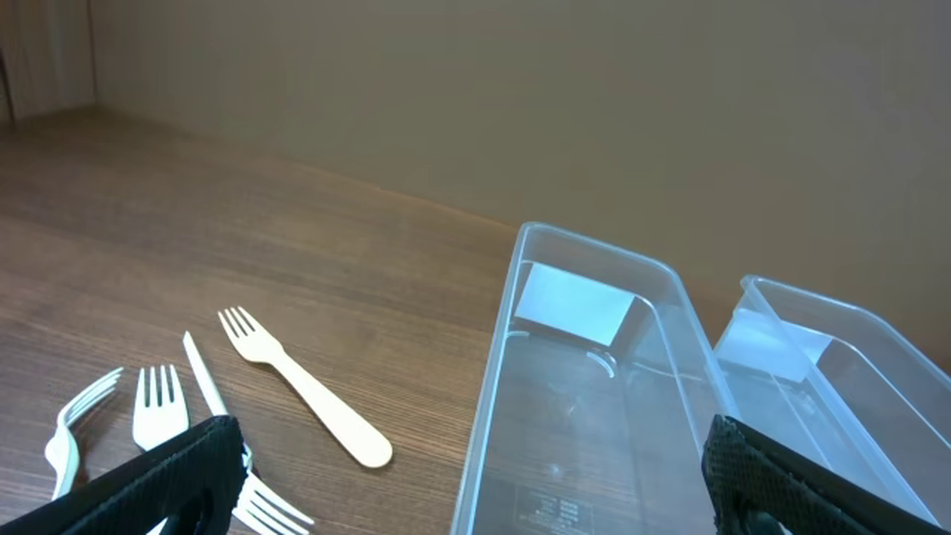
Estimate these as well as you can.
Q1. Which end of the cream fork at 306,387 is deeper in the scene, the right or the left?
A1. left

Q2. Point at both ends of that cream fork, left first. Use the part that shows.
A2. 221,310 and 388,461

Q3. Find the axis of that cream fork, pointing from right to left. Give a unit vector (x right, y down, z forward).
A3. (-0.78, -0.46, 0.42)

